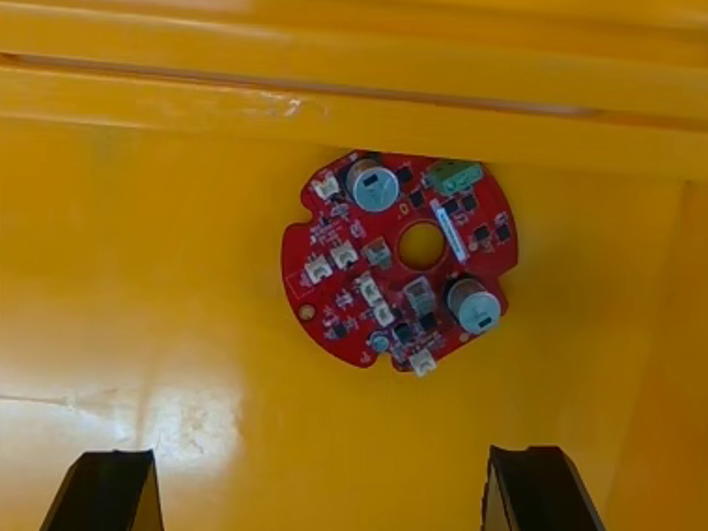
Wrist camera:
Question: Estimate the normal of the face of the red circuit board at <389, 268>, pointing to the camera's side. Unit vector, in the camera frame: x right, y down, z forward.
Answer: x=0.21, y=0.34, z=-0.92

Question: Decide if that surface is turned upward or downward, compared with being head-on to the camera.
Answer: downward

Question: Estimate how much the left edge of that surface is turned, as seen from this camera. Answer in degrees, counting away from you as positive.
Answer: -16

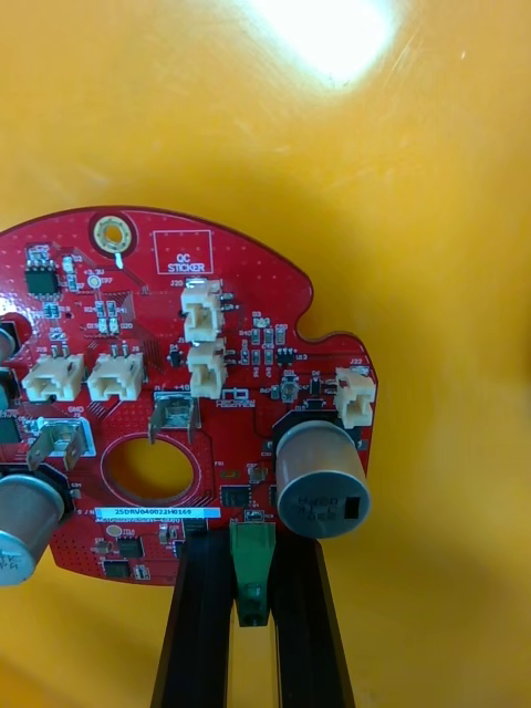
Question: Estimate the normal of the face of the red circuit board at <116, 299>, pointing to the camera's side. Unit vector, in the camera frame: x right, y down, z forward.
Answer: x=0.02, y=0.41, z=-0.91

